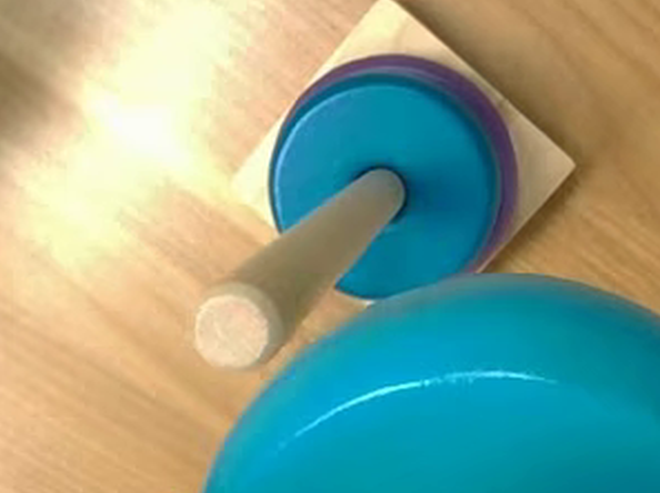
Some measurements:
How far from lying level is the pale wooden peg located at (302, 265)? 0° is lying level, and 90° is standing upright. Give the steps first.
Ends: right (395, 175); left (205, 359)
Axis, left to right (right, down, forward): [0.22, -0.22, 0.95]
Up: [-0.20, 0.21, -0.96]
Result: 89°.

